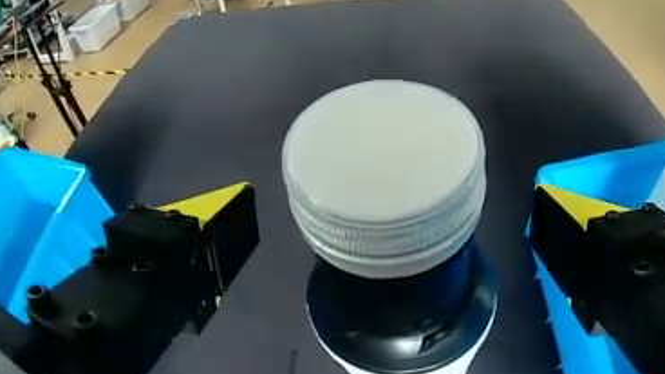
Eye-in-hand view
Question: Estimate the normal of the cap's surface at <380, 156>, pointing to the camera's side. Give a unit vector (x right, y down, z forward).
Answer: [-0.18, -0.50, -0.84]

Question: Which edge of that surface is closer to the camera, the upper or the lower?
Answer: The lower edge

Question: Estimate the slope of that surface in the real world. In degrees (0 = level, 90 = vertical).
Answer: 8°

